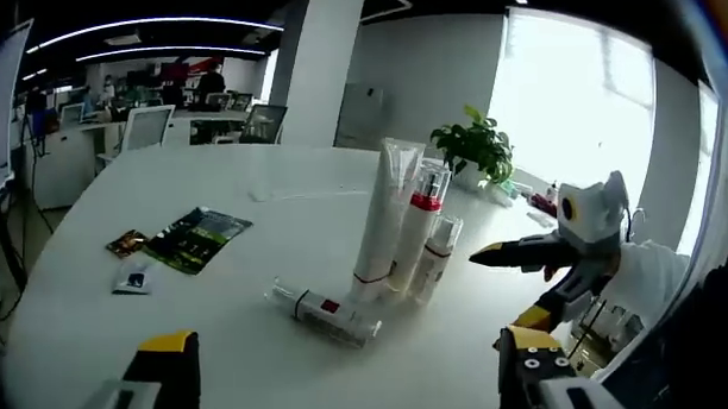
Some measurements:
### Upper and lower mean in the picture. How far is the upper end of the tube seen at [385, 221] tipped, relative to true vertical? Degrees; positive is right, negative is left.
0

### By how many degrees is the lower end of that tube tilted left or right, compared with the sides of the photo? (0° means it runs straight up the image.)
left by 16°

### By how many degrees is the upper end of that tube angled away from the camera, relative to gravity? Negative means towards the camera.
2

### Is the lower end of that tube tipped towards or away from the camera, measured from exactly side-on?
away

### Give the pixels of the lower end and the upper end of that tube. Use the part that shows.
[361, 303] and [406, 140]

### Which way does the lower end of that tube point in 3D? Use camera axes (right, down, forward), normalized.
x=-0.22, y=0.92, z=0.32

